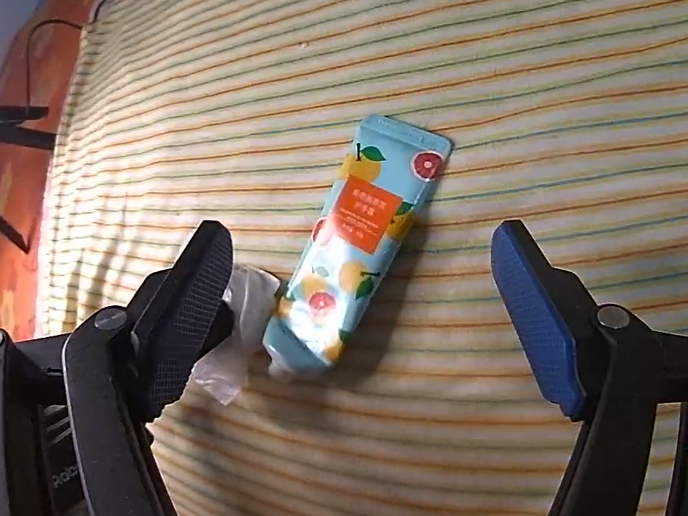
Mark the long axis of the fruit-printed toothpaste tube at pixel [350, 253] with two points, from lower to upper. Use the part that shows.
[284, 381] and [412, 122]
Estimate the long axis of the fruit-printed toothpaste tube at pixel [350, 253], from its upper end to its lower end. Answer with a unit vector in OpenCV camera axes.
[-0.43, 0.89, 0.10]
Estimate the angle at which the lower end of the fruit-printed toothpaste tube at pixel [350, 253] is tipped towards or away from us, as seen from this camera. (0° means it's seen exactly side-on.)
6° away
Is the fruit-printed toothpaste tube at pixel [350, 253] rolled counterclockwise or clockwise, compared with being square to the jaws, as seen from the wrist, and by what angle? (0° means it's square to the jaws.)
28° CW
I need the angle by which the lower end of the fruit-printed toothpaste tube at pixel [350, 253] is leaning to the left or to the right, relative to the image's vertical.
26° left
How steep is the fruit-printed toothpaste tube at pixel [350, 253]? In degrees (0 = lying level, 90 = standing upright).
4°
